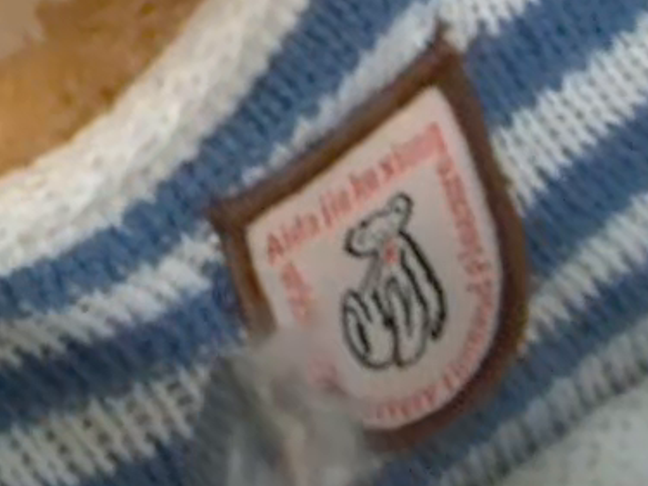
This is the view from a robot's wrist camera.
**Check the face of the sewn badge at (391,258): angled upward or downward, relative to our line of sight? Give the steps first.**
Normal (right, down, forward): [0.44, 0.37, -0.81]
Result: downward

